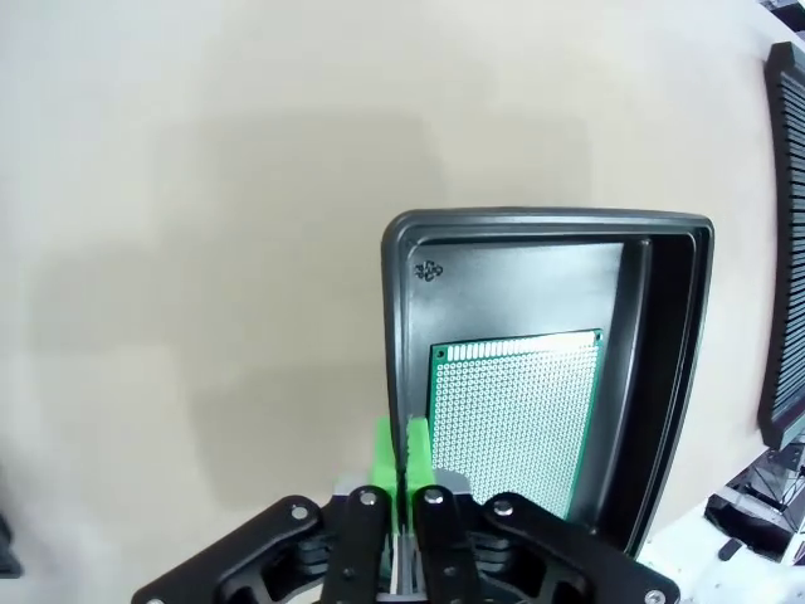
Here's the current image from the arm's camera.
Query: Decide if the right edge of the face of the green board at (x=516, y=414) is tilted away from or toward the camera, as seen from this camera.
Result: Away from the camera
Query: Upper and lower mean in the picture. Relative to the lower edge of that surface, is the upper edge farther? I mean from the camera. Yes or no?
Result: No
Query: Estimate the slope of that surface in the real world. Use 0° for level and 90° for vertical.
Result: 8 deg
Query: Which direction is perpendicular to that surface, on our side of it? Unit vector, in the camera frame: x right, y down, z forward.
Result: [0.22, 0.25, -0.94]
